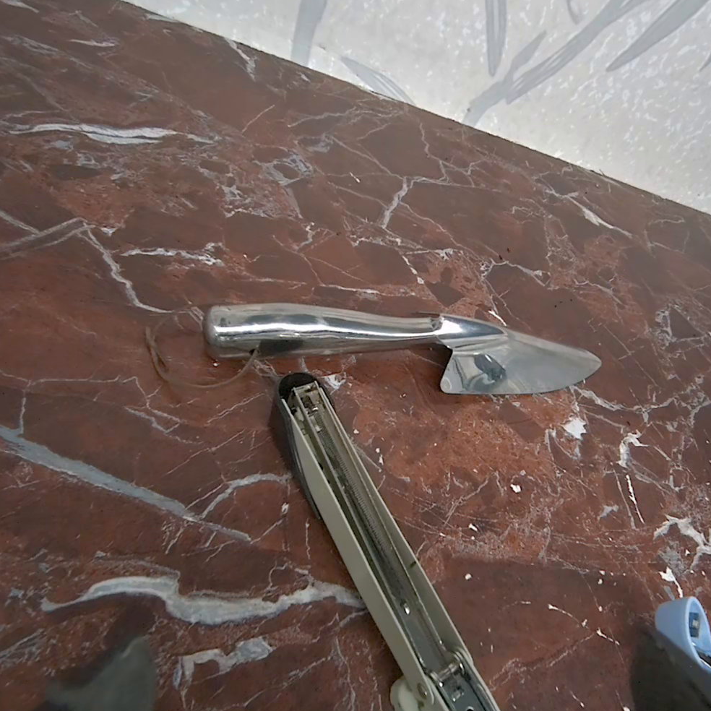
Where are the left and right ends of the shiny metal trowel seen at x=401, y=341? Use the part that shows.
x=205, y=311 and x=599, y=371
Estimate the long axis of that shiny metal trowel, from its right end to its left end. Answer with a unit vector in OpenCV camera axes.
x=-0.92, y=-0.11, z=-0.37
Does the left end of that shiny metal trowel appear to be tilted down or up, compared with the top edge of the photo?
up
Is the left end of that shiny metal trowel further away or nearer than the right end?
nearer
